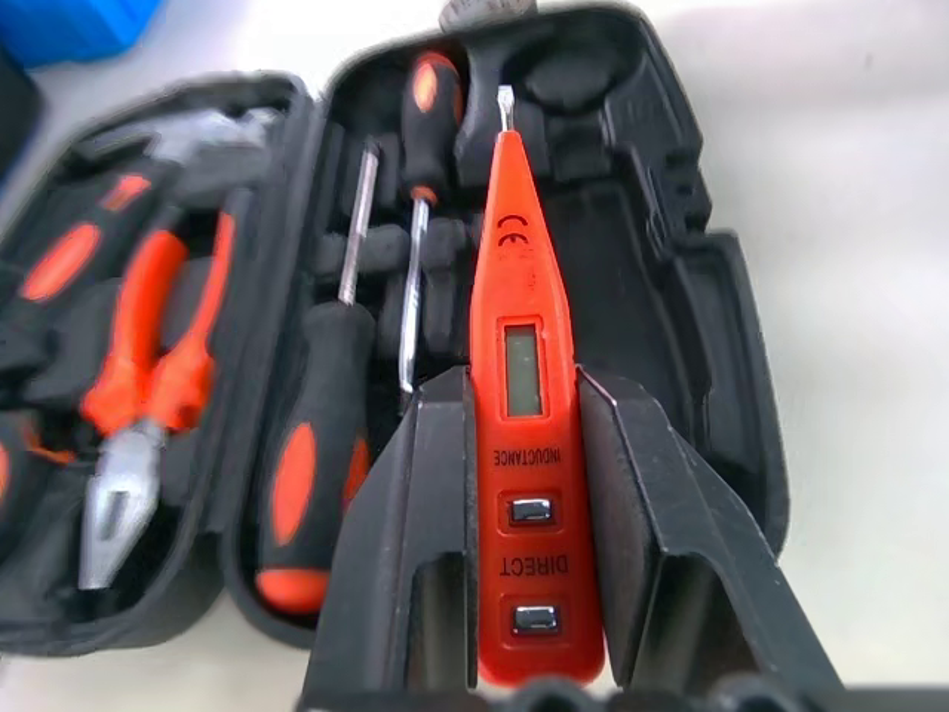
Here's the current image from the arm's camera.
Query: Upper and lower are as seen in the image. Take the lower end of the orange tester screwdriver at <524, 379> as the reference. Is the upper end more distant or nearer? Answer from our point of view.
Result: More distant.
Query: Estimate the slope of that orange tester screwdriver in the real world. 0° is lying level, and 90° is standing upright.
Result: 5 degrees.
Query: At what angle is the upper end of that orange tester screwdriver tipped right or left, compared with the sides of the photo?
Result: Left by 4 degrees.
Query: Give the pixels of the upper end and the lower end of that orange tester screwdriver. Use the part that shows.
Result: <503, 86> and <544, 683>
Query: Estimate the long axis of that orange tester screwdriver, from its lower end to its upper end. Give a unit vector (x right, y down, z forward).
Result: [-0.02, -0.89, 0.46]
